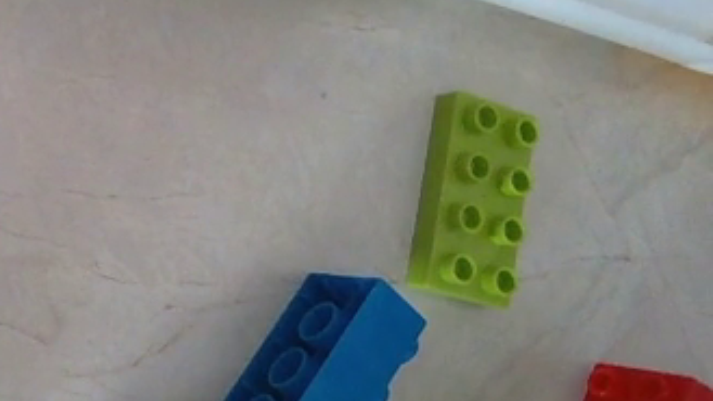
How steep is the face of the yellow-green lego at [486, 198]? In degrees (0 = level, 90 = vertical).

3°.

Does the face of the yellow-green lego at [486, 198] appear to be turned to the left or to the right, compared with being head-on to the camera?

To the right.

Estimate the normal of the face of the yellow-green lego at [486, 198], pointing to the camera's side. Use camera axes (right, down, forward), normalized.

(0.57, -0.08, -0.81)

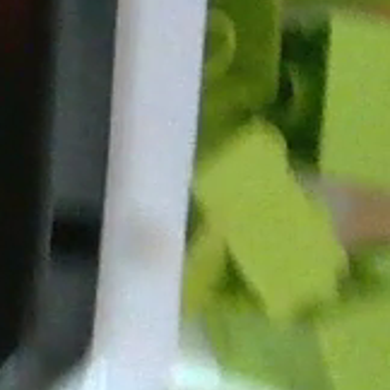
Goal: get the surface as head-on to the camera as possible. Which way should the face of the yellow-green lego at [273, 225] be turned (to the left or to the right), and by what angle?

Turn it to the left by 42°.

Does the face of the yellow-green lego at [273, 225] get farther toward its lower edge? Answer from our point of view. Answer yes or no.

Yes.

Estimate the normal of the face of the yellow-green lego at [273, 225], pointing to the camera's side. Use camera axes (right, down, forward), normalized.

(0.62, 0.09, -0.78)

